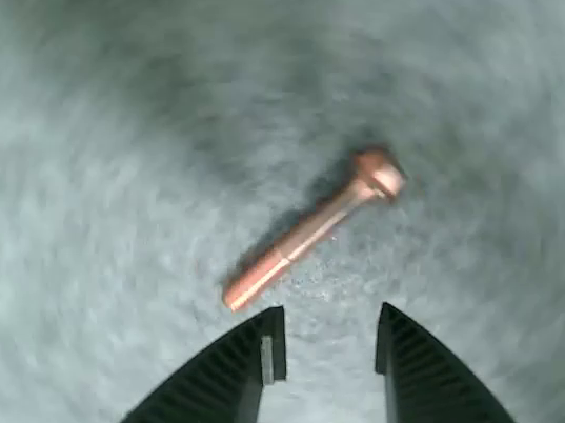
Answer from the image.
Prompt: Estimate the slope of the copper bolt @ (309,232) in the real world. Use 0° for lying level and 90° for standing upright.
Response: 2°

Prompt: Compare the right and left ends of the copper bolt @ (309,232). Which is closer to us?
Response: right

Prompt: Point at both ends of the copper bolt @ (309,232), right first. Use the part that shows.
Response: (392,159) and (225,304)

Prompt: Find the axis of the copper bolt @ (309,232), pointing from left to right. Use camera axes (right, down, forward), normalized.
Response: [0.73, -0.65, -0.22]

